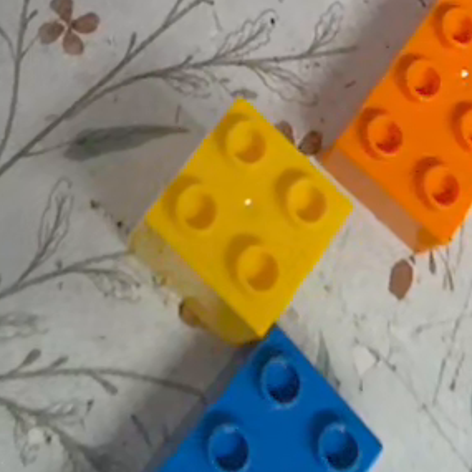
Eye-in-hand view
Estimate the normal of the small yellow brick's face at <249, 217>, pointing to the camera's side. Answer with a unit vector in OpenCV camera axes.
x=0.14, y=-0.08, z=-0.99

